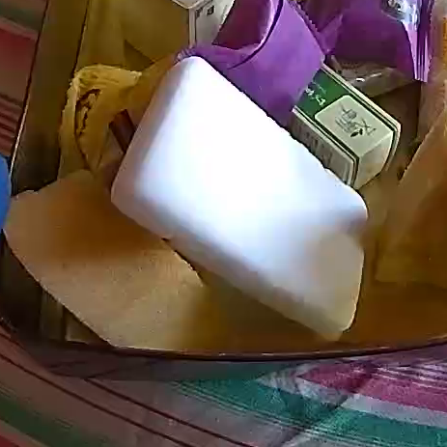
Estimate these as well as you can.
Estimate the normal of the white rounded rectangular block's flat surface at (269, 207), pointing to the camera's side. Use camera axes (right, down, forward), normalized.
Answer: (0.65, -0.23, -0.72)
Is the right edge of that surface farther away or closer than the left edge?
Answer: Farther away.
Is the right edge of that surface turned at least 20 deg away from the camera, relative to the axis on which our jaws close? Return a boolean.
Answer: True
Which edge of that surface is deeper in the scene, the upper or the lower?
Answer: The upper edge.
